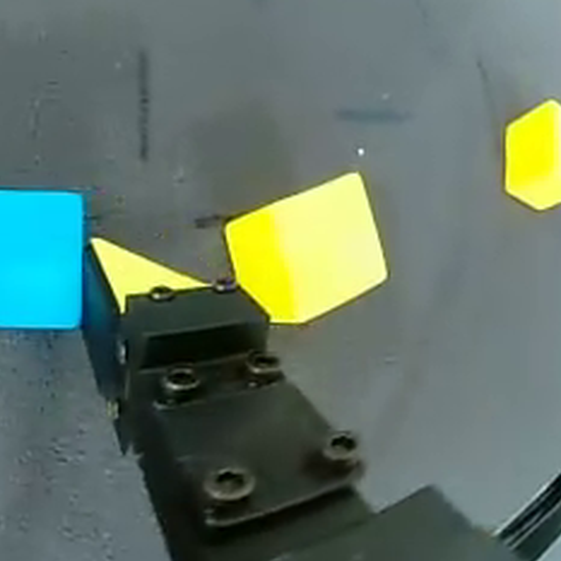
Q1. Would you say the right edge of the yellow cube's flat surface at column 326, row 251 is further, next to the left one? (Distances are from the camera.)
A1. yes

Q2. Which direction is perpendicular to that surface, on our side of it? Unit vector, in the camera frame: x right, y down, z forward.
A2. x=0.46, y=-0.05, z=-0.89

